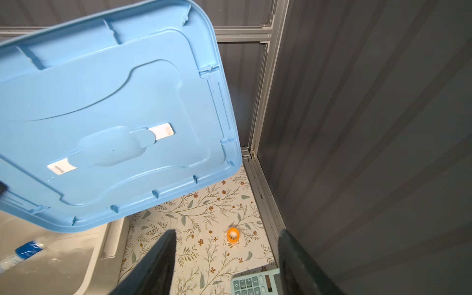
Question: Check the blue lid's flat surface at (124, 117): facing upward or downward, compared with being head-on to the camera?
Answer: Downward

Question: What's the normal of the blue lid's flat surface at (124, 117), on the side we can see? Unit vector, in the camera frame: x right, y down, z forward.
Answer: x=0.26, y=0.61, z=-0.75

